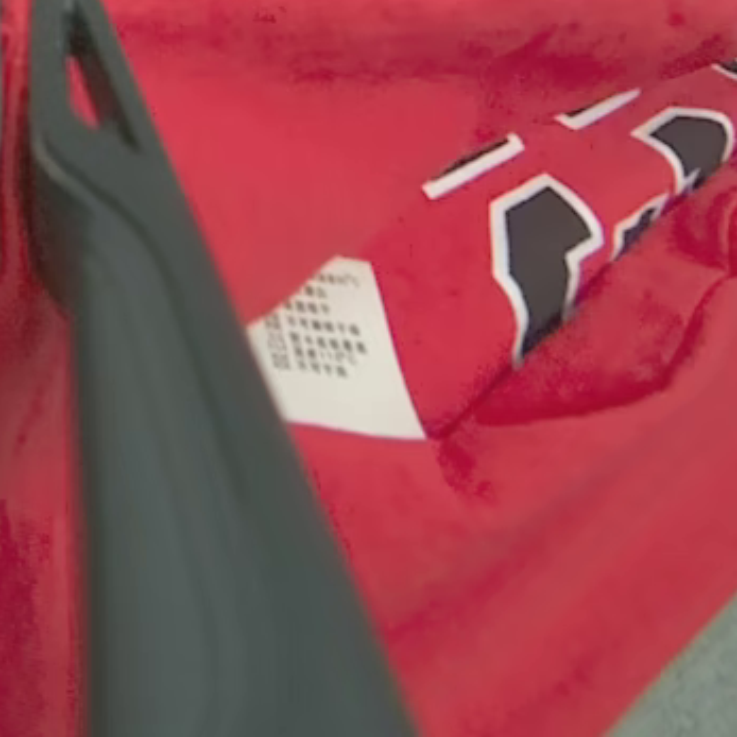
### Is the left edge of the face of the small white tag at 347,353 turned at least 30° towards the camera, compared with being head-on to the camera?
Yes

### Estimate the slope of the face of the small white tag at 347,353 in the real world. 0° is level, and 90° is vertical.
5°

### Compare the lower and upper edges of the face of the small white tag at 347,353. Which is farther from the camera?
The upper edge

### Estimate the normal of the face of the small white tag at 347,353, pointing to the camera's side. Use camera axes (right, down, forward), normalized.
x=0.67, y=-0.21, z=-0.72

